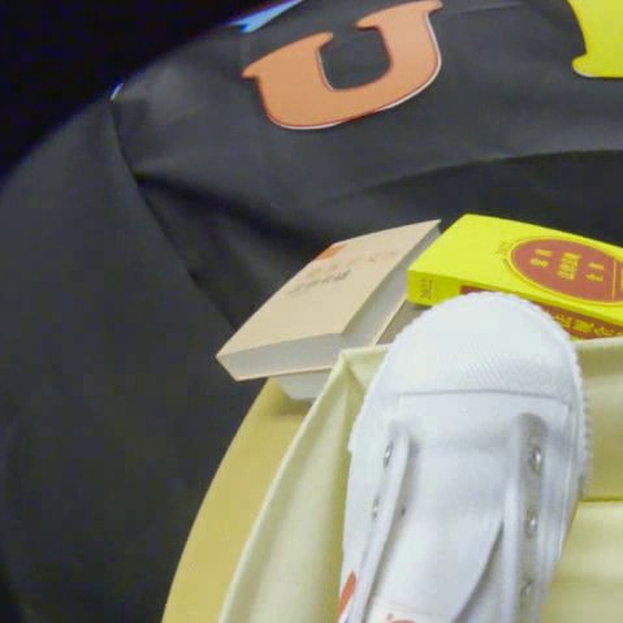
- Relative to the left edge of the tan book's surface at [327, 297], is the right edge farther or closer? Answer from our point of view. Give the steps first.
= Normal (right, down, forward): (-0.46, -0.82, -0.35)
Result: Closer
